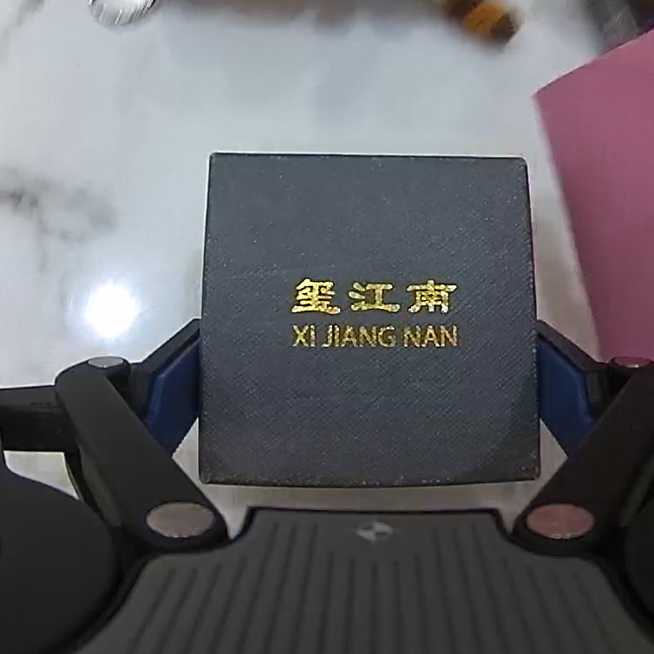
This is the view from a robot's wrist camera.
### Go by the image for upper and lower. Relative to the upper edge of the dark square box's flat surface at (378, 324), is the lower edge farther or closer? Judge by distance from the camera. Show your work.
Normal (right, down, forward): x=-0.01, y=-0.16, z=-0.99
Result: closer

